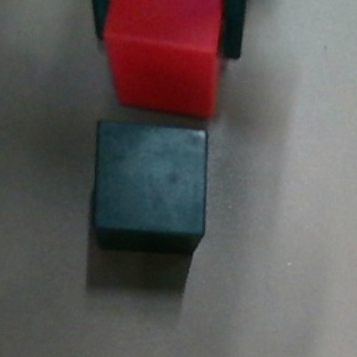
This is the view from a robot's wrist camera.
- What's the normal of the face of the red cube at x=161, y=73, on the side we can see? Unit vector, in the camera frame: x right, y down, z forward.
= [-0.08, 0.92, -0.38]
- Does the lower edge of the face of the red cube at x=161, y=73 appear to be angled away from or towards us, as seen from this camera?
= away
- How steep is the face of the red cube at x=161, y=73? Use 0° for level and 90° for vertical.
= 86 deg
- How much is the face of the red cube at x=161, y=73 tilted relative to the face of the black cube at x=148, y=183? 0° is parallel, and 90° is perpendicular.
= 84 deg
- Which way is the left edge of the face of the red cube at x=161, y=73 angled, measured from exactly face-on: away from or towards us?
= away
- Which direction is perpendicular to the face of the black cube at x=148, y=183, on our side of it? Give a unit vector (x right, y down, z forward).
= [0.07, -0.27, -0.96]
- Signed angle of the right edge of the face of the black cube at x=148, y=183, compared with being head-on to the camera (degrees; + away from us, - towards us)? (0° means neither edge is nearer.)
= 1
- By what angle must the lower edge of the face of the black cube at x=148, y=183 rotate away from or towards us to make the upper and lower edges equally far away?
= turn it away from us by 15 deg
